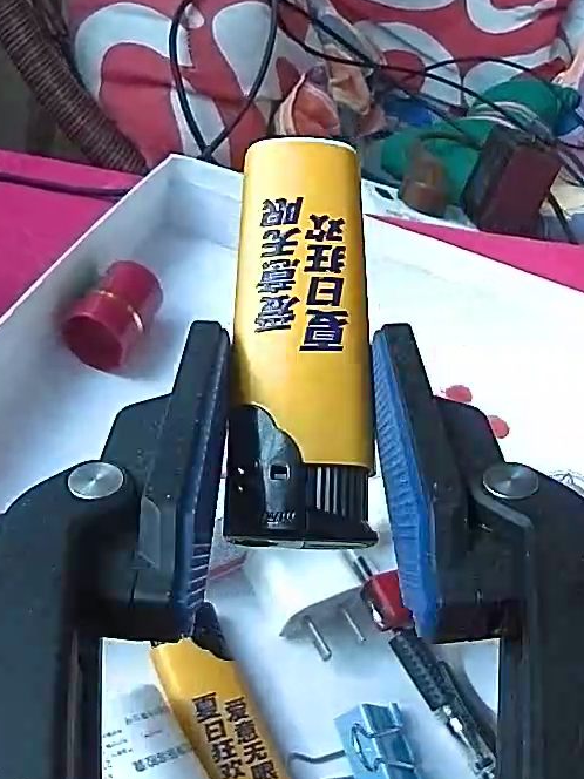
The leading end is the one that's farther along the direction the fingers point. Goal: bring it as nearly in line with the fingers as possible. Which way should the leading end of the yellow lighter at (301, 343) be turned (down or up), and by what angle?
Turn it down by 41 degrees
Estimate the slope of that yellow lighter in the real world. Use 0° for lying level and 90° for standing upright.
25 degrees
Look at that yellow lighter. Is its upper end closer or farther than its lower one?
Farther
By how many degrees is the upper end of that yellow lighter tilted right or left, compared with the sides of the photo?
Right by 3 degrees
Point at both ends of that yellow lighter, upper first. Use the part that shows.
(310, 137) and (291, 548)
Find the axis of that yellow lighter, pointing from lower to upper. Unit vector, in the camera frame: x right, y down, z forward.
[0.05, -0.95, 0.29]
